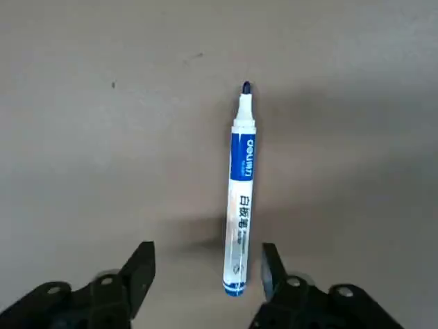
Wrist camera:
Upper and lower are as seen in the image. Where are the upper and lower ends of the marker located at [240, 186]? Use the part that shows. [247, 81] and [233, 296]
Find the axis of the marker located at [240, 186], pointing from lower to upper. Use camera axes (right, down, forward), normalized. [0.05, -0.98, -0.17]
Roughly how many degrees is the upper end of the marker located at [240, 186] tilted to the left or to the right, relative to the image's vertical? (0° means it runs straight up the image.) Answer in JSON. {"direction": "right", "degrees": 4}
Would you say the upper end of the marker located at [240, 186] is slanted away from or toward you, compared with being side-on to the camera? Toward
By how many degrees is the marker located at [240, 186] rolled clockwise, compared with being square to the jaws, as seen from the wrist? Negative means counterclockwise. 3
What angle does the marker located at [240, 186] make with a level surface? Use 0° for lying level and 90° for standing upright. 0°
